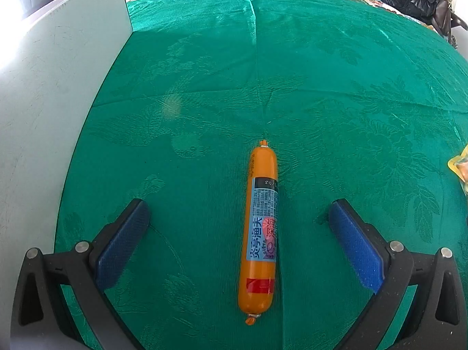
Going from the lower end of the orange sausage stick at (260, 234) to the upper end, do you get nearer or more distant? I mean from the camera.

More distant.

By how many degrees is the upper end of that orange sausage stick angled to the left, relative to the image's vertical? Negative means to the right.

-3

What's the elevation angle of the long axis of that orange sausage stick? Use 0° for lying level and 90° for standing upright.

1 deg.

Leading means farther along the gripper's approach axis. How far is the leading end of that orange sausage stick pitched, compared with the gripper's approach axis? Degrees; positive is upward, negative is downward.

39

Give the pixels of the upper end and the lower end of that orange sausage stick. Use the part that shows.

(263, 140) and (253, 325)

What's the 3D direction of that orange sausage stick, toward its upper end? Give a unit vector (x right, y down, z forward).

(0.09, -0.89, 0.44)

